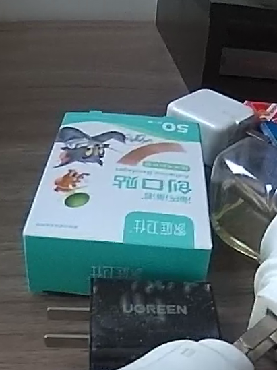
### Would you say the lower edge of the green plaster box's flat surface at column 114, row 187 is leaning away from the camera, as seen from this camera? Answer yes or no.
no

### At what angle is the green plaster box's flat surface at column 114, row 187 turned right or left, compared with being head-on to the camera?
right by 4 degrees

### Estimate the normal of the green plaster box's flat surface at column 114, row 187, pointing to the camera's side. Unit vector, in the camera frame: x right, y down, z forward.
[0.07, -0.81, -0.58]

